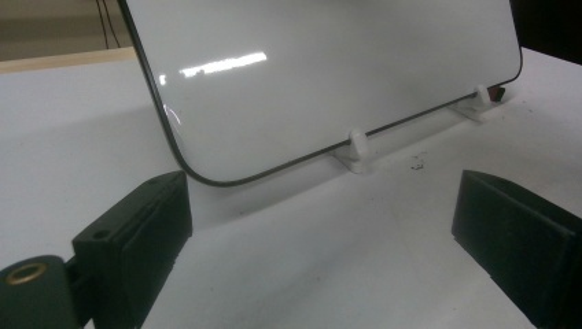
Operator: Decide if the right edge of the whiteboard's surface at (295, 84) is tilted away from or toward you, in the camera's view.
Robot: Away from me.
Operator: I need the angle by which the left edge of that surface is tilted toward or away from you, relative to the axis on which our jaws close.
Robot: 27 deg toward me.
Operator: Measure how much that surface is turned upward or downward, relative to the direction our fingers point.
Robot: 19 deg upward.
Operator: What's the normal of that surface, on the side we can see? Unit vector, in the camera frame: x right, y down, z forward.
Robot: (0.45, -0.03, -0.89)
